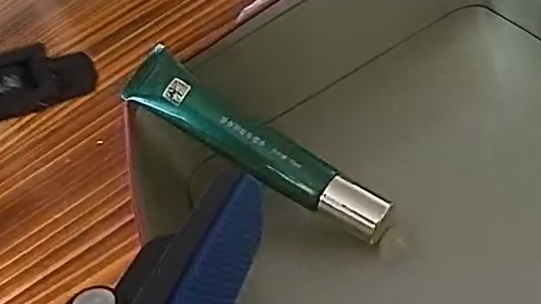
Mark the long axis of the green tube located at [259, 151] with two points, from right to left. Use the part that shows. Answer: [388, 227] and [136, 67]
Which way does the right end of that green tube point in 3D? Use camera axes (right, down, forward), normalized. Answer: x=0.80, y=0.49, z=-0.36
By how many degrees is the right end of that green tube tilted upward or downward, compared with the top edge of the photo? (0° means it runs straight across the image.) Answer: Downward by 32 degrees
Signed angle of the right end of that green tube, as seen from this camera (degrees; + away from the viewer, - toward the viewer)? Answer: -23
